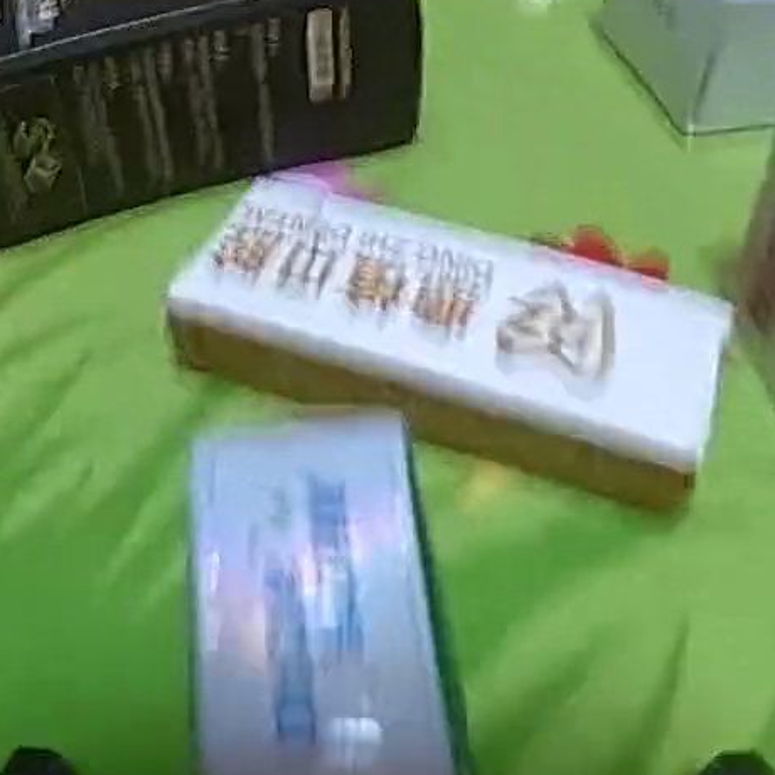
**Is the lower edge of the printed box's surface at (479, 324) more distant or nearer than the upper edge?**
Nearer.

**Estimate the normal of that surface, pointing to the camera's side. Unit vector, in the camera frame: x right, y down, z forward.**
x=-0.01, y=-0.59, z=-0.81

